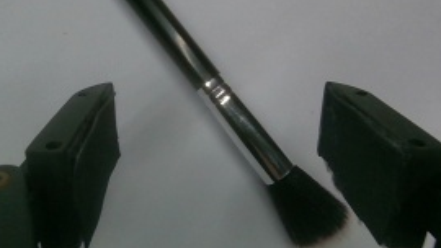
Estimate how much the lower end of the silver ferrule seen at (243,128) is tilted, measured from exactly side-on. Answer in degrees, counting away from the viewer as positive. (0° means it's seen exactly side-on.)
7
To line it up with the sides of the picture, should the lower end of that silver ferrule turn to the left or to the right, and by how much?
Turn it 38° to the left.
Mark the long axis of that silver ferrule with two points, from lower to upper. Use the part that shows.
(282,177) and (207,82)
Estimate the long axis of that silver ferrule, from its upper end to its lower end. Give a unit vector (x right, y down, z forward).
[0.61, 0.79, 0.07]
